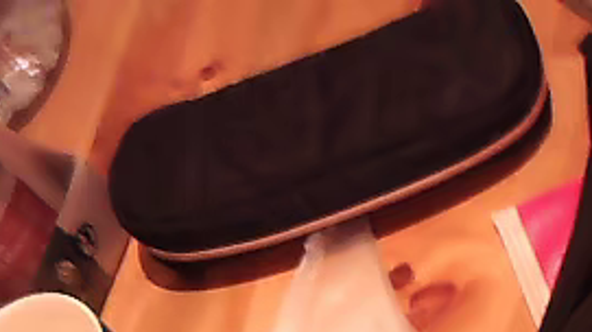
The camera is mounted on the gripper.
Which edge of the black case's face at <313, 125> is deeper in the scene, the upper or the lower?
upper
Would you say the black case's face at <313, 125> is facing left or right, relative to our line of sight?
left
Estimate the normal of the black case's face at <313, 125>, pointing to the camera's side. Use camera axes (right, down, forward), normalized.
x=-0.38, y=-0.57, z=-0.73
